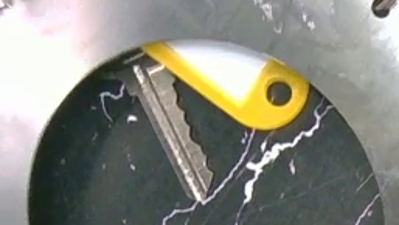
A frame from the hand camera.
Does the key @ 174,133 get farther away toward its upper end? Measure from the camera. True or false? true
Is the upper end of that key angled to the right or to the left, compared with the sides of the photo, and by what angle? 25 deg to the left
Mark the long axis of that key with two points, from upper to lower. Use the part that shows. 139,58 and 206,201
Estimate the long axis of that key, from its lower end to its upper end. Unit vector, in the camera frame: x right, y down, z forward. (-0.34, -0.89, 0.31)
